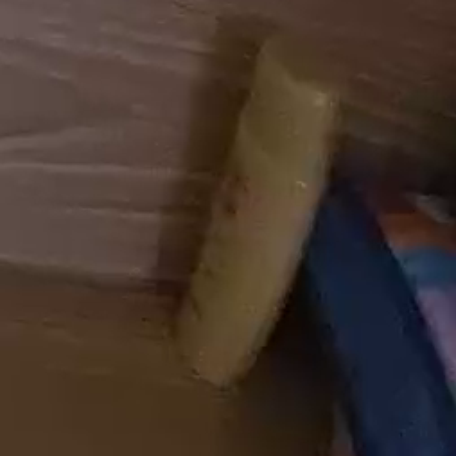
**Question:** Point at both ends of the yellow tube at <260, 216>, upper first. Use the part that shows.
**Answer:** <305, 46> and <202, 382>

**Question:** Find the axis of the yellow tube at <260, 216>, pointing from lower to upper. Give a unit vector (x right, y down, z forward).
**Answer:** x=0.29, y=-0.83, z=-0.48

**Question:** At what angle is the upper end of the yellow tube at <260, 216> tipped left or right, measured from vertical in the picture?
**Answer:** Right by 17 degrees.

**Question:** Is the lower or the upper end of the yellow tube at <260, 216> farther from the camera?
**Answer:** Lower.

